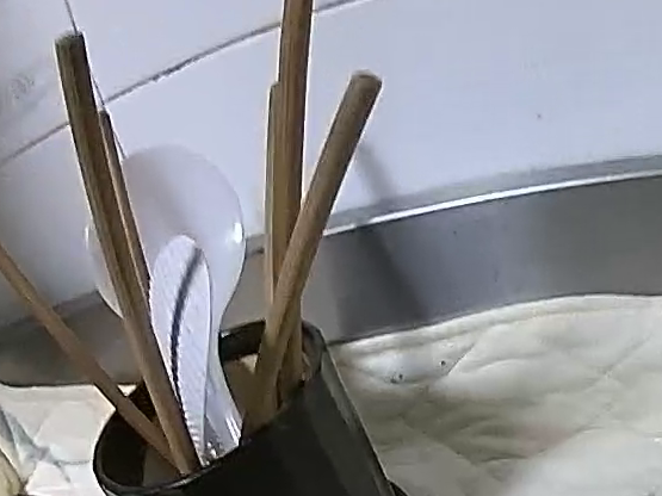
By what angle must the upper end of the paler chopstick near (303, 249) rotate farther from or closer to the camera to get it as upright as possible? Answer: Turn it farther from the camera by 22 degrees.
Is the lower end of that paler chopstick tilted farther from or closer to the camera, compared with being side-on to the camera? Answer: Farther from the camera.
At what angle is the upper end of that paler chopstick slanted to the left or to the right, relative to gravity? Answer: To the right by 35 degrees.
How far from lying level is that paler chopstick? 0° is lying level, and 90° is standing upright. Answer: 51 degrees.
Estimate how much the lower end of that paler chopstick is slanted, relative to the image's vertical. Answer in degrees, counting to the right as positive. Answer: -18
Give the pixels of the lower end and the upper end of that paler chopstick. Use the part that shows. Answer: (253, 431) and (368, 73)
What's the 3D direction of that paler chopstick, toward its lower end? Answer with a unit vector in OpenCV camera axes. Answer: x=-0.27, y=0.81, z=0.52
